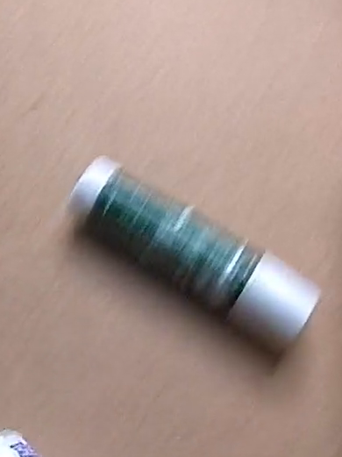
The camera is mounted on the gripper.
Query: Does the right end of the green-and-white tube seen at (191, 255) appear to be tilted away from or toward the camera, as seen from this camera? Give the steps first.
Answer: Ends: right (304, 329); left (72, 188)
Axis, left to right (right, down, forward): (0.86, 0.48, -0.19)
Result: toward
